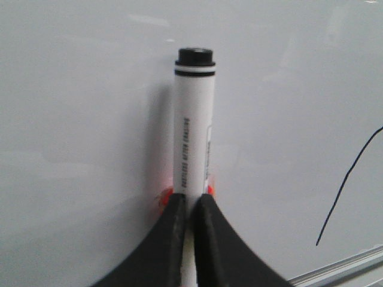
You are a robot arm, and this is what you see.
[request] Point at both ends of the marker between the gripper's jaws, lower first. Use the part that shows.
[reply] (x=187, y=211) and (x=197, y=48)
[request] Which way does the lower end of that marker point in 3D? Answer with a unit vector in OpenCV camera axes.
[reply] x=-0.06, y=0.95, z=0.31
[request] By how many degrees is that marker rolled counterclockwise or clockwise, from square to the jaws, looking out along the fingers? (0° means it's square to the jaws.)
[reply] 1° clockwise
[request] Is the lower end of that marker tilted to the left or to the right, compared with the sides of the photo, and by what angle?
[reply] 3° to the left
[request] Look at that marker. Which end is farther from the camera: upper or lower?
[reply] the lower end
